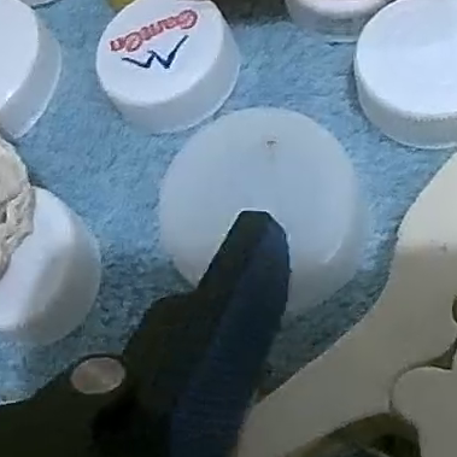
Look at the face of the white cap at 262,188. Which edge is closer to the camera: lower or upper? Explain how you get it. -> Normal (right, down, forward): x=-0.30, y=-0.34, z=-0.89
Result: The lower edge.
